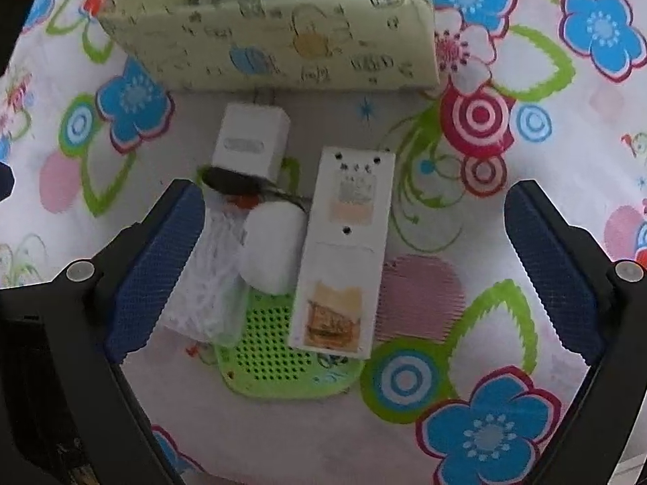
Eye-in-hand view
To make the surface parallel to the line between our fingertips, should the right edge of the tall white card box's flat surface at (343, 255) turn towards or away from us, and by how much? Turn it 6 degrees away from us.
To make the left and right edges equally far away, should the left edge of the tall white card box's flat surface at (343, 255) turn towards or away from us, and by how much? Turn it 7 degrees towards us.
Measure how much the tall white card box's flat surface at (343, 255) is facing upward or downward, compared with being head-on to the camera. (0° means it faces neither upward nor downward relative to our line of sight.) 10 degrees up.
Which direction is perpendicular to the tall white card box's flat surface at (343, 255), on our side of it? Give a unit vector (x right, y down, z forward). x=-0.16, y=-0.20, z=-0.97
